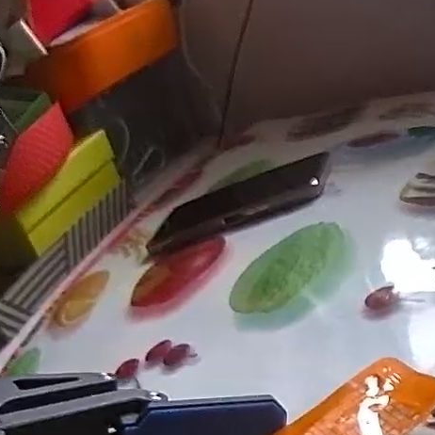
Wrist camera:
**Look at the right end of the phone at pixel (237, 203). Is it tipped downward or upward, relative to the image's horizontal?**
upward

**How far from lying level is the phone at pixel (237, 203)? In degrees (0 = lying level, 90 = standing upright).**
0°

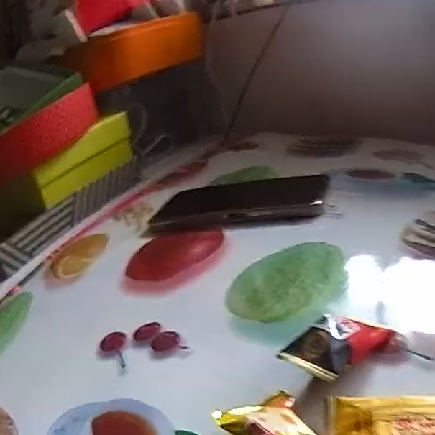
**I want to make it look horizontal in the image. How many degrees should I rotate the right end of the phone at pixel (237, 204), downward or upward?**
turn it 7° downward

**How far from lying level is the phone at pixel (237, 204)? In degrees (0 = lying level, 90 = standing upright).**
0°

